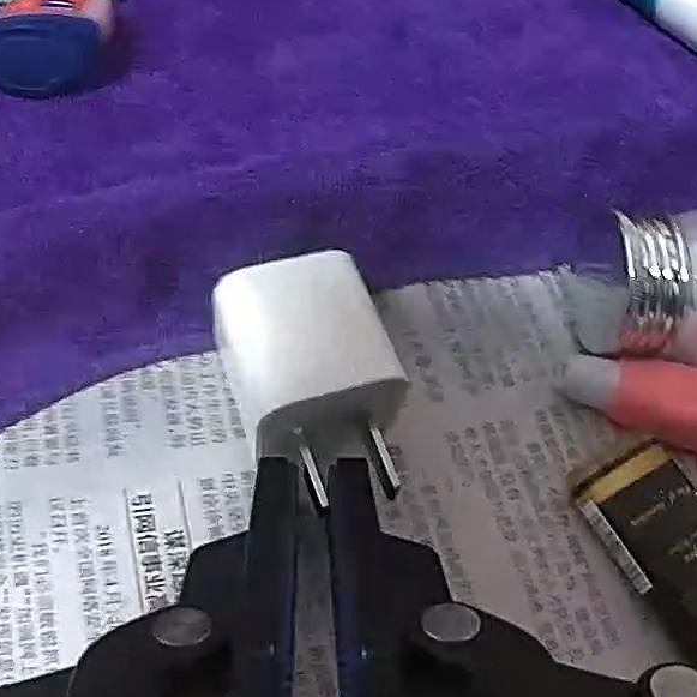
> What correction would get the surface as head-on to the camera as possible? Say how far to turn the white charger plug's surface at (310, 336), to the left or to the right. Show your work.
Normal (right, down, forward): (0.11, -0.53, -0.84)
Result: turn it 4 degrees left
